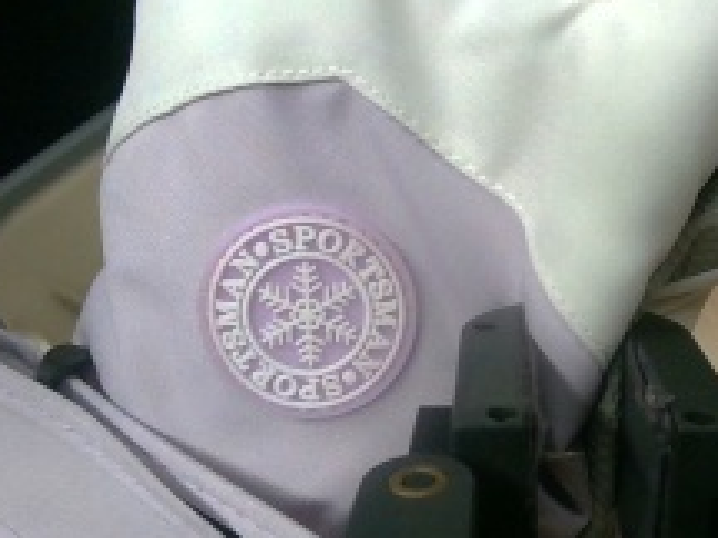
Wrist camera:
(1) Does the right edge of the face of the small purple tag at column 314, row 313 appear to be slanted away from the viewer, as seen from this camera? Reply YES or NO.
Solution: NO
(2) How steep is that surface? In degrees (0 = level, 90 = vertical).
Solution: 43°
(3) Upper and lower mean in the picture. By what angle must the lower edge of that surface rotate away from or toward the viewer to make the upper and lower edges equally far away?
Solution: Turn it 5° toward the viewer
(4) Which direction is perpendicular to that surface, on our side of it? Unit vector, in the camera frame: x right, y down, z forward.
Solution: (-0.15, 0.03, -0.99)
